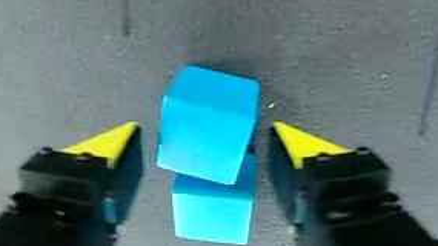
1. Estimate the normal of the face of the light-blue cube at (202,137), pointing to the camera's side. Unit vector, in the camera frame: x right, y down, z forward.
(-0.13, 0.45, -0.88)
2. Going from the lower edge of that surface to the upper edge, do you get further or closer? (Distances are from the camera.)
closer
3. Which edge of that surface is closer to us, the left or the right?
right
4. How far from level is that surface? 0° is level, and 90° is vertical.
3 degrees
